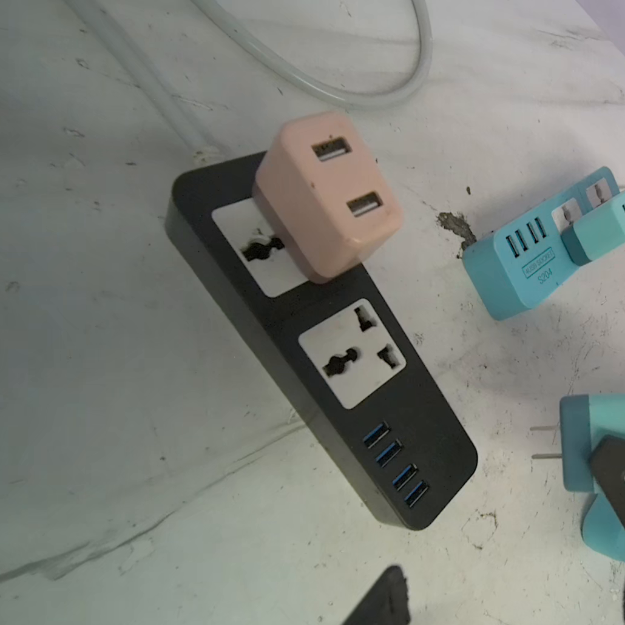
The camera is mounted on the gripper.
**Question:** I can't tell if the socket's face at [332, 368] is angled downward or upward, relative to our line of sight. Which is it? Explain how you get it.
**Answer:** Normal (right, down, forward): x=0.27, y=-0.24, z=-0.93
Result: Up

